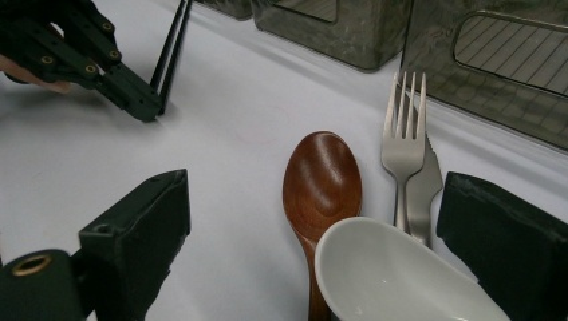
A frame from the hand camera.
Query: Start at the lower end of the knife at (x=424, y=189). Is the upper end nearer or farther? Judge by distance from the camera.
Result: farther
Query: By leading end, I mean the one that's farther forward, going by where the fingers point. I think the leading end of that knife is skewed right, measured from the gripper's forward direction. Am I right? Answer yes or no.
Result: yes
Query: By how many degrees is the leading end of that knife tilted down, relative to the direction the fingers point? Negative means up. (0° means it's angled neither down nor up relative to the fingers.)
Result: -35
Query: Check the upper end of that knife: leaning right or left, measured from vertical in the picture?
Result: right
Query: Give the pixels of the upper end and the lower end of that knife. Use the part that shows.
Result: (x=435, y=136) and (x=412, y=242)
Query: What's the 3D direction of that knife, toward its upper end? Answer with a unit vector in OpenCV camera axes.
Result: x=0.43, y=-0.70, z=0.56
